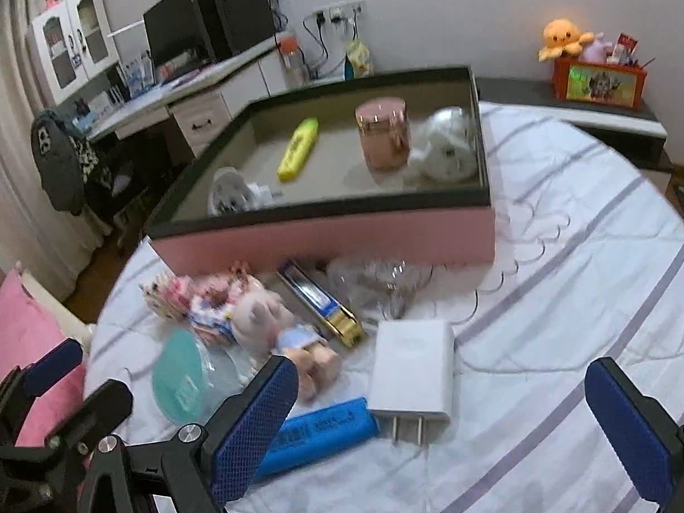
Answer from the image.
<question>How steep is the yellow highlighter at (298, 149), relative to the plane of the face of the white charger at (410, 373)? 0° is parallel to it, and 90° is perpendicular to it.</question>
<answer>4 degrees.</answer>
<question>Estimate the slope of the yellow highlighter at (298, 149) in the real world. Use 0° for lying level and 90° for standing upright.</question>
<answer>6 degrees.</answer>
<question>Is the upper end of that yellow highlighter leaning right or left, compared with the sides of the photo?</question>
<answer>Right.</answer>
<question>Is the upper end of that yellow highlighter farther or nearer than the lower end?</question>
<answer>Farther.</answer>
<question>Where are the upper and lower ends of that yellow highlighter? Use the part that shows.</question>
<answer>(314, 117) and (283, 182)</answer>
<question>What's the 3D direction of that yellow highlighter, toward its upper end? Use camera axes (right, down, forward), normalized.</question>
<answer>(0.16, -0.81, 0.56)</answer>
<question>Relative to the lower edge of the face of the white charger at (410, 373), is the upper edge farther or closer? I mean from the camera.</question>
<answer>Farther.</answer>
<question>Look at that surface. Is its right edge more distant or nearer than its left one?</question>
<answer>Nearer.</answer>
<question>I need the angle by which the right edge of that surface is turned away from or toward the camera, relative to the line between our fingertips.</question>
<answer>8 degrees toward.</answer>
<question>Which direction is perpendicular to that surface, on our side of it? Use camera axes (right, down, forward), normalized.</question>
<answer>(-0.34, -0.63, -0.69)</answer>
